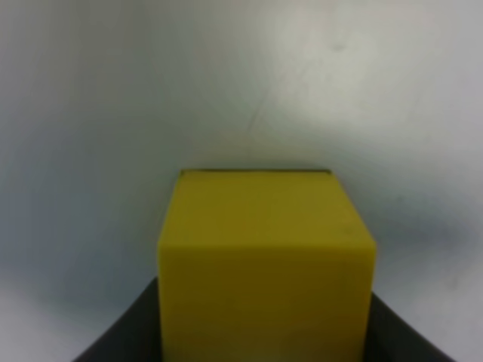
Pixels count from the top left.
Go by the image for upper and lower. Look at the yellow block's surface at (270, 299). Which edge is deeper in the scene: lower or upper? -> lower
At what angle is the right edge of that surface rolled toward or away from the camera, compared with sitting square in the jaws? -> 3 degrees away
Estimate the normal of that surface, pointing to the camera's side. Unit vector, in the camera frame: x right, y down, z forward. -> x=0.05, y=0.30, z=-0.95
